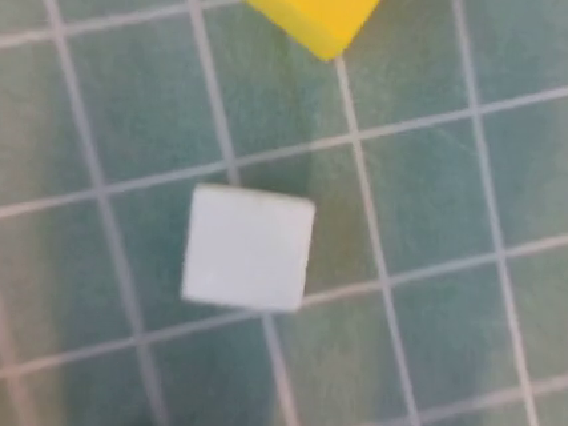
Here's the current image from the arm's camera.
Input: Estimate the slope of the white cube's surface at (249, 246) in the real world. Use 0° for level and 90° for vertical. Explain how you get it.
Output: Normal (right, down, forward): (0.05, 0.19, -0.98)
Up: (0.09, 0.09, -0.99)
Result: 6°
